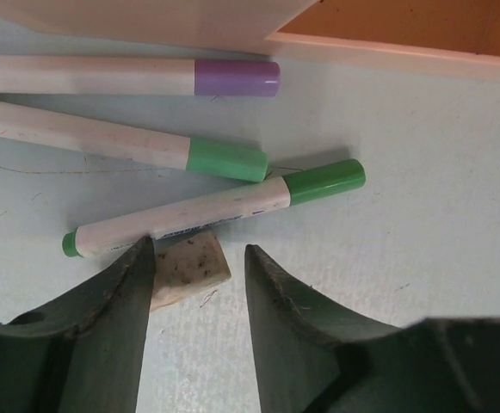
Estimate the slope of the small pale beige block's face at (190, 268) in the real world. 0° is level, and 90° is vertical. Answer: 29°
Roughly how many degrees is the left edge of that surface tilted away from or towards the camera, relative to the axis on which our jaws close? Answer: 5° away
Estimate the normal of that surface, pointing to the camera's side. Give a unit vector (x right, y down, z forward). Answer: [0.04, -0.19, -0.98]
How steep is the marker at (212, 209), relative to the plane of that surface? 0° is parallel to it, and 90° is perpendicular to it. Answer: 1°
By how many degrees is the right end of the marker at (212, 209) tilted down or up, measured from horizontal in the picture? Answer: 14° up
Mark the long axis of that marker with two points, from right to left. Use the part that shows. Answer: (364, 171) and (62, 247)
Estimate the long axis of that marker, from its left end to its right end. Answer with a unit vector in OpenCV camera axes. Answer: [0.97, -0.24, 0.07]
